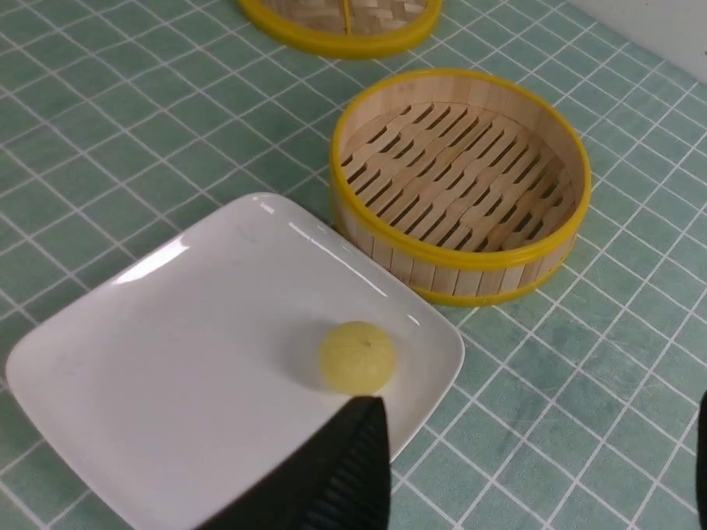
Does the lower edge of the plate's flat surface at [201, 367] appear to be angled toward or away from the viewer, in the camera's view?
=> Toward the viewer.
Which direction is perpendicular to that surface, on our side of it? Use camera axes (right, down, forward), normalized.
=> (0.03, -0.57, -0.82)
